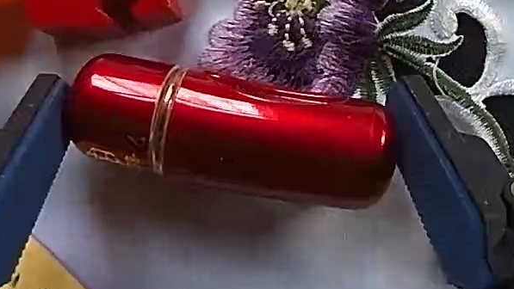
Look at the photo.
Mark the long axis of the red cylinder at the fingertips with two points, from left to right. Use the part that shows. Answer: <69, 92> and <394, 165>
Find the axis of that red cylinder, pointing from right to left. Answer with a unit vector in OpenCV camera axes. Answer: x=-0.98, y=-0.22, z=-0.02
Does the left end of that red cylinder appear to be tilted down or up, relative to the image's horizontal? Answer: up
